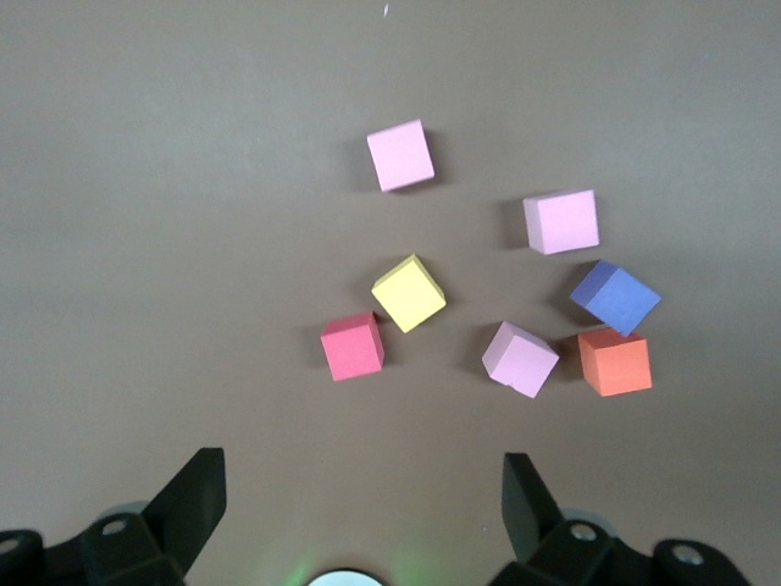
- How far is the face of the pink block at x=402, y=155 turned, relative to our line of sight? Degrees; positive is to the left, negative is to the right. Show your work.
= Normal (right, down, forward): x=-0.04, y=0.21, z=-0.98
Result: 1
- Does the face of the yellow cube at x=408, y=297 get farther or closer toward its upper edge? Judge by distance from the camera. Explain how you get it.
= Normal (right, down, forward): x=-0.05, y=0.20, z=-0.98
Result: Closer
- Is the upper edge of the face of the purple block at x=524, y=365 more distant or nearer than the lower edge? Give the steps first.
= Normal (right, down, forward): x=-0.04, y=0.21, z=-0.98
Result: Nearer
